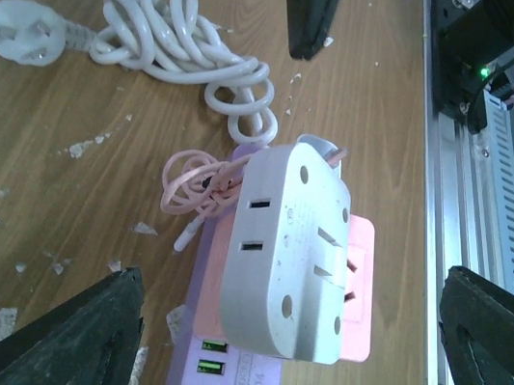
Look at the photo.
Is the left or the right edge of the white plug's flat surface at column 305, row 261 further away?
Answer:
right
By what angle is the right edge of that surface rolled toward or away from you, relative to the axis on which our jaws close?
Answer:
away by 60 degrees
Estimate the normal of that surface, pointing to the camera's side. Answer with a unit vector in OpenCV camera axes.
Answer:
x=0.82, y=-0.08, z=-0.56
